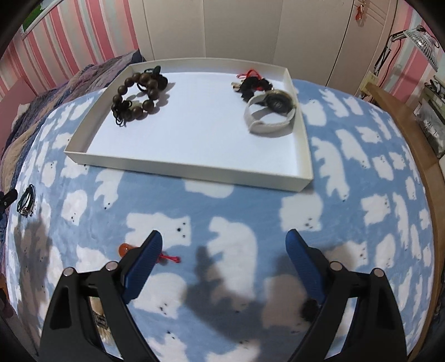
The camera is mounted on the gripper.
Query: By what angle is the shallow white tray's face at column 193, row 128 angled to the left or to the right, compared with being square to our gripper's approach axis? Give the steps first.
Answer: Normal (right, down, forward): x=0.01, y=-0.42, z=-0.91
Fingers: x=0.00, y=-0.24, z=0.97
Result: right by 1 deg
